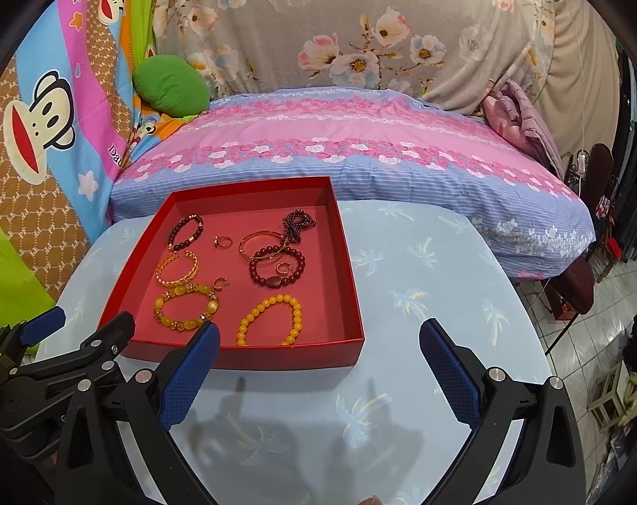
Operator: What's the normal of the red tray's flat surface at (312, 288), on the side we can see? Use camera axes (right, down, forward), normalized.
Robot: (-0.02, -0.72, -0.70)
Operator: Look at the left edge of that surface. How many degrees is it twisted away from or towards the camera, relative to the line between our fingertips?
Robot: Away by 1°
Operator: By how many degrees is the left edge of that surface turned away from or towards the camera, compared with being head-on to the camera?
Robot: Away by 3°
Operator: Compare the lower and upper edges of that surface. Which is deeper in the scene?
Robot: Upper
